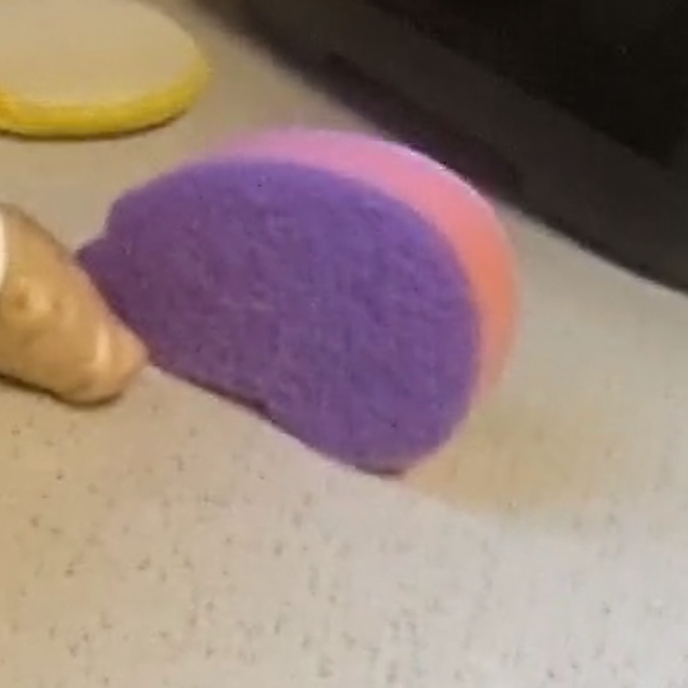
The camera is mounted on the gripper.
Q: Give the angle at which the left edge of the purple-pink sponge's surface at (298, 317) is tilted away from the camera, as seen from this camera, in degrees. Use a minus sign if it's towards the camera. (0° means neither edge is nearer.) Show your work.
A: Normal (right, down, forward): x=-0.39, y=0.38, z=-0.84
Result: 27
